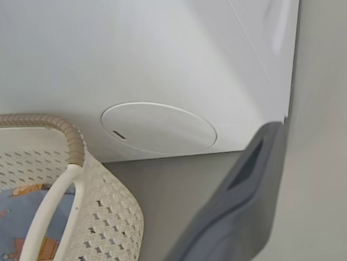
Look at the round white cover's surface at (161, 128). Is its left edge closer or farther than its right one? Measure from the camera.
farther
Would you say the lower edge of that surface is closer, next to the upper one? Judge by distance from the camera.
no
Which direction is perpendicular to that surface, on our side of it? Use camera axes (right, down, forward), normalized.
(-0.22, 0.87, -0.44)
